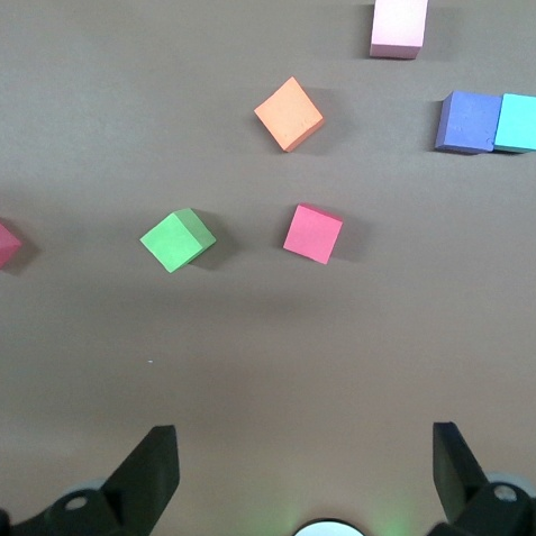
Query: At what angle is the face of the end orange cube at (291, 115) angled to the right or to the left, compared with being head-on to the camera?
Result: To the left by 9 degrees
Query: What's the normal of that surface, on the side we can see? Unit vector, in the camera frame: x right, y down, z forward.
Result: x=-0.21, y=0.24, z=-0.95
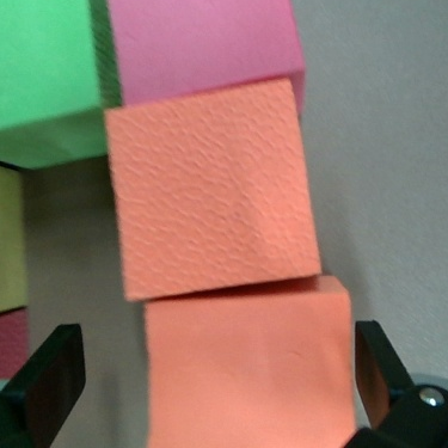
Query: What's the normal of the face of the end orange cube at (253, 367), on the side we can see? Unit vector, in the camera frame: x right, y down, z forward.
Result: x=-0.14, y=-0.01, z=-0.99
